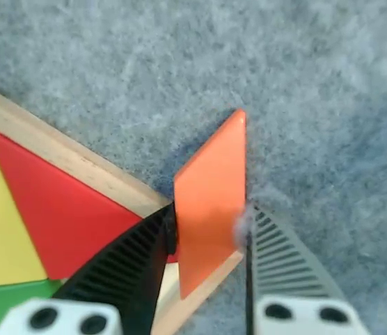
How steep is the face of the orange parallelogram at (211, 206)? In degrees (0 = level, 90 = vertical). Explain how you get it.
Normal (right, down, forward): [0.00, 0.35, -0.94]
Up: [-0.04, 0.40, -0.92]
Result: 4°
